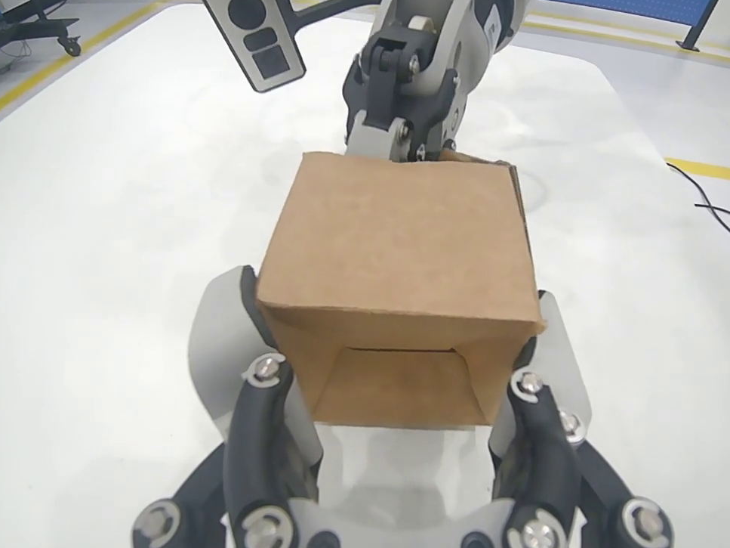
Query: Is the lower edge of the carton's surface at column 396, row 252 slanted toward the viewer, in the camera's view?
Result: yes
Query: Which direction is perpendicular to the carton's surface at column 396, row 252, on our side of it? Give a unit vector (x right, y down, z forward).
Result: x=-0.06, y=-0.66, z=-0.75
